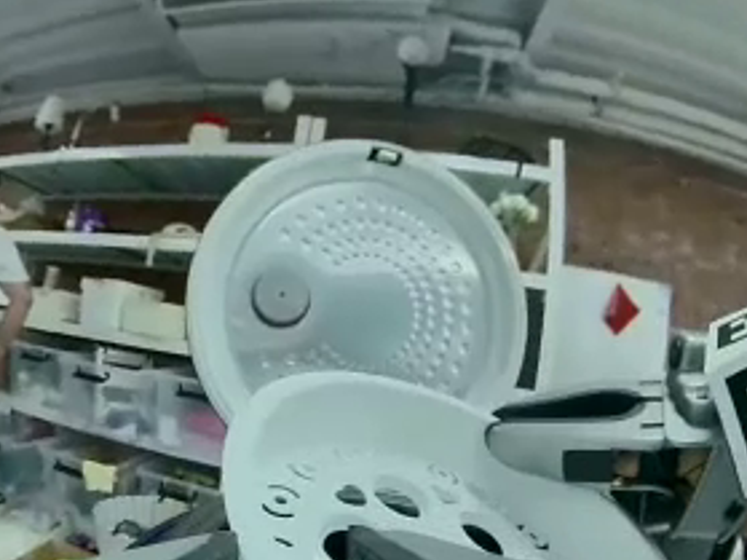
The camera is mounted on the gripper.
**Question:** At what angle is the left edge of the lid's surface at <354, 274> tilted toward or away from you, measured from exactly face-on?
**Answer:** Toward me by 17°.

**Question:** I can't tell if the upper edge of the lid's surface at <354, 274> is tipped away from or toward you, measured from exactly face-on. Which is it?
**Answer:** Away from me.

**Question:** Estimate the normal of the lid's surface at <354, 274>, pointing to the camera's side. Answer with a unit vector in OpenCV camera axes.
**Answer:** (0.33, -0.15, -0.93)

